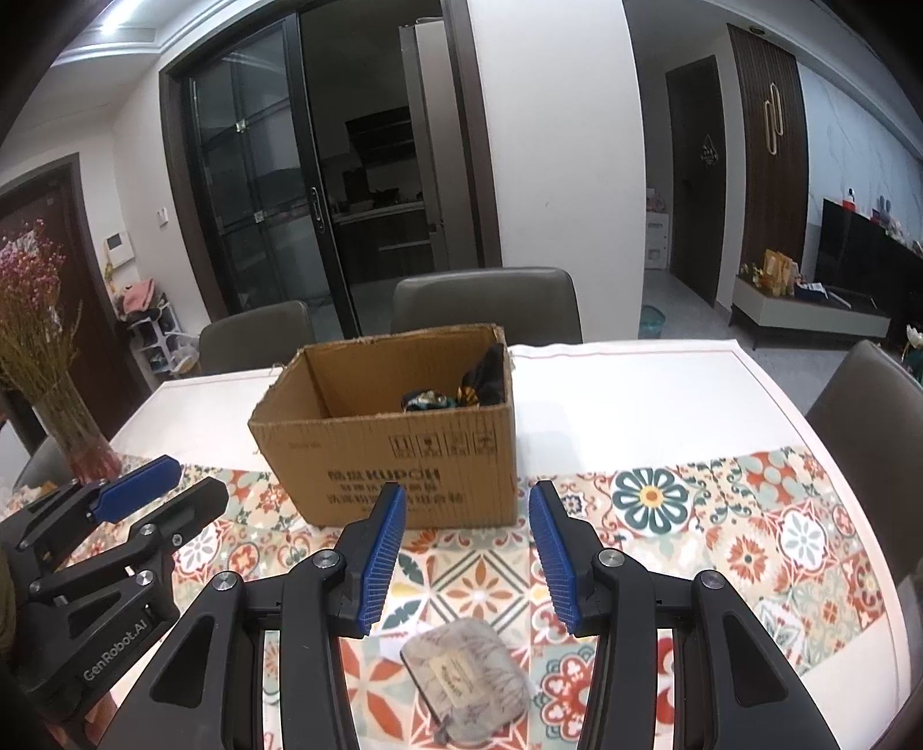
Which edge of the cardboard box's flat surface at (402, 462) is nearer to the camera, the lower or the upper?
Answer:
Upper
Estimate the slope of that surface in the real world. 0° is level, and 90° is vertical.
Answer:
89°
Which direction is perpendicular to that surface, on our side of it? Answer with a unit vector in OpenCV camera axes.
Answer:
x=-0.05, y=0.54, z=-0.84
